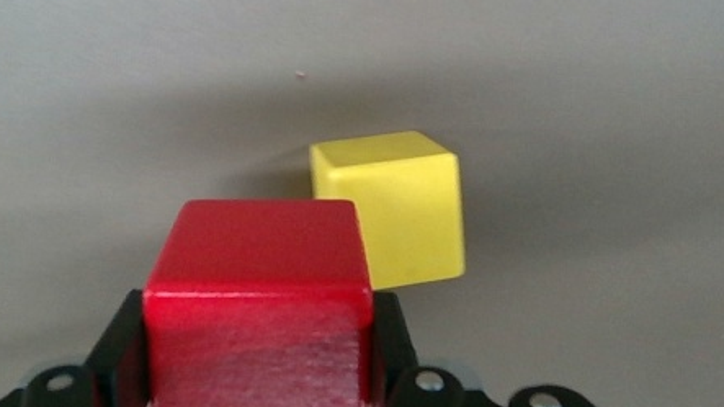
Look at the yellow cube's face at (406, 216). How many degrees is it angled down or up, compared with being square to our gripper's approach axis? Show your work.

Normal (right, down, forward): (0.26, 0.28, -0.92)
Fingers: (-0.09, -0.27, 0.96)
Result: 1 deg down

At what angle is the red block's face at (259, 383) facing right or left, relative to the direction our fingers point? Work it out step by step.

Normal (right, down, forward): (0.07, 0.32, -0.95)
Fingers: (-0.09, -0.27, 0.96)
Result: 1 deg left

